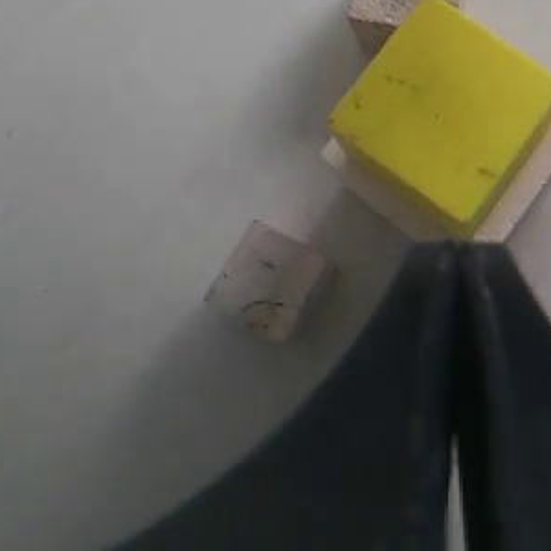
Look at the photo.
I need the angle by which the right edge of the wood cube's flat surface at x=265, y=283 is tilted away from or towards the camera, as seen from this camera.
towards the camera by 12 degrees
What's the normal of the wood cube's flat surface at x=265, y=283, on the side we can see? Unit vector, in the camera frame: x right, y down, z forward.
x=-0.19, y=-0.08, z=-0.98
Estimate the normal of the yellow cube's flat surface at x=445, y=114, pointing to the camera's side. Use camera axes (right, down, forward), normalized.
x=-0.22, y=-0.06, z=-0.97
